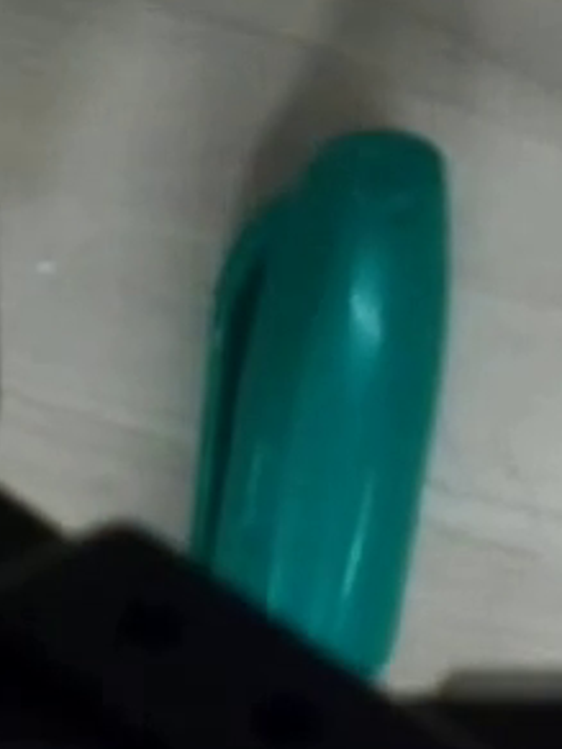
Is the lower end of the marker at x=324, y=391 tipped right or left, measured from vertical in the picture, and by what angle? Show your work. Ends: lower x=295, y=668; upper x=352, y=125
Result: 6 degrees left.
